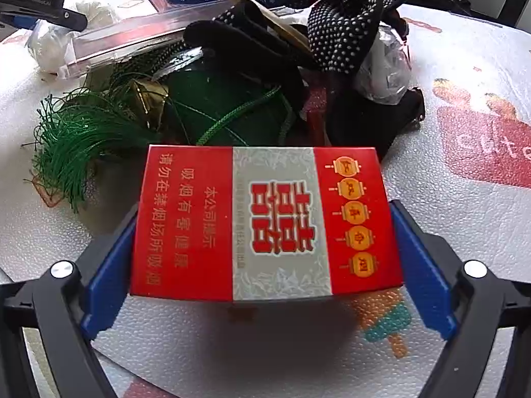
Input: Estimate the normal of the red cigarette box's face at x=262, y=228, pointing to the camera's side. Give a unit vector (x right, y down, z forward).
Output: (0.08, -0.38, -0.92)
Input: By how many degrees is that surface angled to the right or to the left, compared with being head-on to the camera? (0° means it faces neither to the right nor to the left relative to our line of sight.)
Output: 4 degrees right
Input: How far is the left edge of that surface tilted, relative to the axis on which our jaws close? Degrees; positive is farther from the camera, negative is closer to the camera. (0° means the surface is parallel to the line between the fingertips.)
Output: -5
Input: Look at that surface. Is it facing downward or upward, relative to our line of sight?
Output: up
